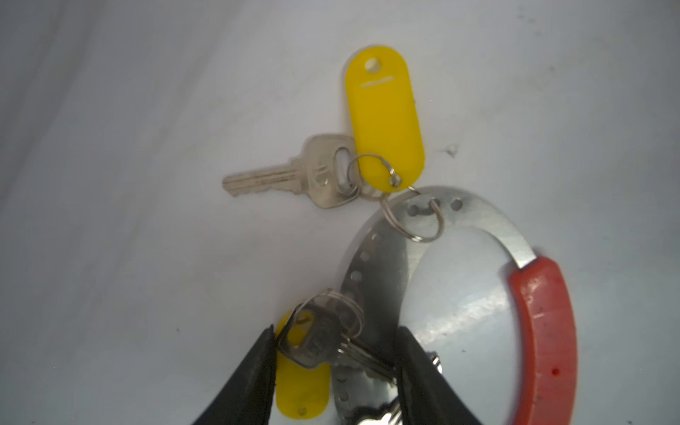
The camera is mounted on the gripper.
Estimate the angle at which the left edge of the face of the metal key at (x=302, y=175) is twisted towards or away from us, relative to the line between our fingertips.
4° away
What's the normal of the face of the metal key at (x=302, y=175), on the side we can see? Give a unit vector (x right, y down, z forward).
[-0.05, 0.13, -0.99]
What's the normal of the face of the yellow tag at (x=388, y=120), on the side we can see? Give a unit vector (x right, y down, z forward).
[-0.07, 0.04, -1.00]
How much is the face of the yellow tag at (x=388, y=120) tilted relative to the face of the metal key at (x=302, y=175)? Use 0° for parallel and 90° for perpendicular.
6°
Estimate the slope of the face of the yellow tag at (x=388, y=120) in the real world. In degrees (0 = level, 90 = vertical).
6°
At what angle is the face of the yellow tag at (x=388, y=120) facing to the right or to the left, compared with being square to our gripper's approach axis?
6° left
